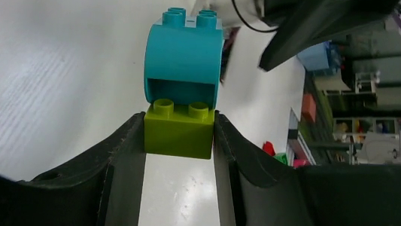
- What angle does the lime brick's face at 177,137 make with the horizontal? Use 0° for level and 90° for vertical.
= 66°
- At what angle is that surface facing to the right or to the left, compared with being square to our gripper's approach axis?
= left by 5°
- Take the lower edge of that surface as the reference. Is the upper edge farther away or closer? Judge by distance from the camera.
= closer
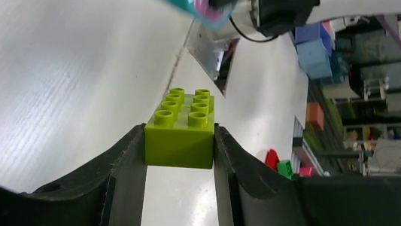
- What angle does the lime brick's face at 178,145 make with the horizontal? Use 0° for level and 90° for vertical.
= 61°
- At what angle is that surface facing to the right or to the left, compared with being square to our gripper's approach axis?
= left by 6°
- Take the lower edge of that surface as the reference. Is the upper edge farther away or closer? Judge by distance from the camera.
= closer
